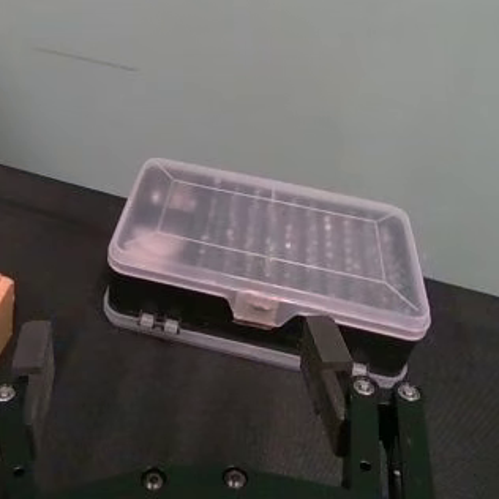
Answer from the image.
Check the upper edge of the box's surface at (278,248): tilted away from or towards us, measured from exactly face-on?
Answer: Away
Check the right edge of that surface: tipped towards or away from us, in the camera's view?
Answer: Away
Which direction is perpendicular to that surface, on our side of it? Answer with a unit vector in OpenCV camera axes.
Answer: (0.19, -0.72, -0.67)
